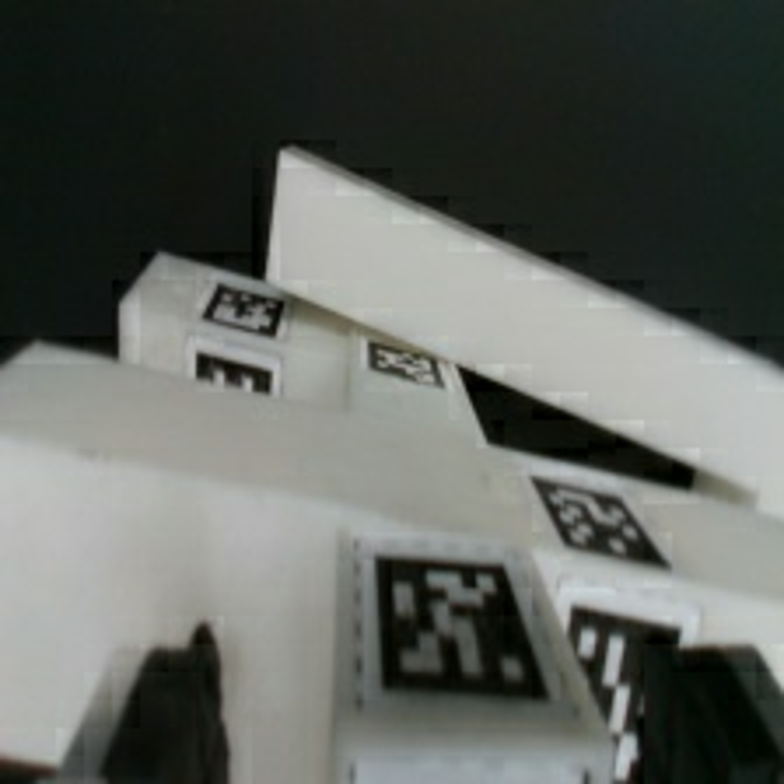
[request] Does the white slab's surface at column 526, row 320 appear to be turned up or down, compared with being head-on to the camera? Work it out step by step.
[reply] Normal (right, down, forward): x=0.03, y=0.29, z=-0.96
Result: down
